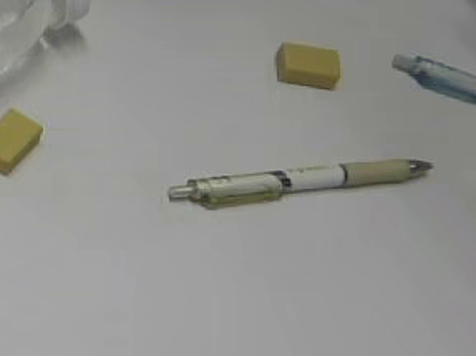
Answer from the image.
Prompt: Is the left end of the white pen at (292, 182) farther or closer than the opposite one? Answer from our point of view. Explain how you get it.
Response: Ends: left (168, 198); right (432, 164)
Axis, right to left (right, down, forward): [-0.88, 0.10, -0.47]
Result: closer

